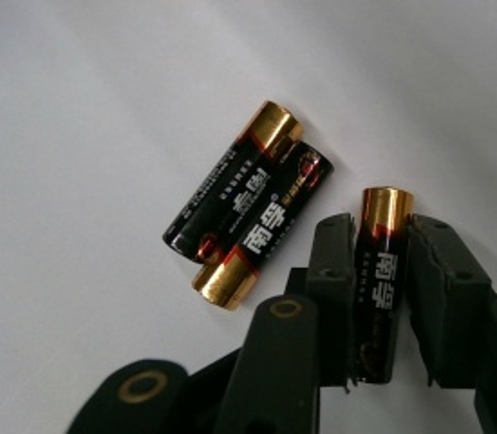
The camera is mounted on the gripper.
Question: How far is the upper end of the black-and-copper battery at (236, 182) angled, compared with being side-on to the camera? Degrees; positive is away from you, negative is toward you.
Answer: 3

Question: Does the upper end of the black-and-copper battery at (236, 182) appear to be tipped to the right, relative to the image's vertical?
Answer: yes

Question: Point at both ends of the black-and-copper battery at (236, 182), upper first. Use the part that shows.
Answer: (288, 111) and (183, 255)

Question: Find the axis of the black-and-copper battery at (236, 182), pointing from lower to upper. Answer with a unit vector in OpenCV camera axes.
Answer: [0.57, -0.82, 0.00]

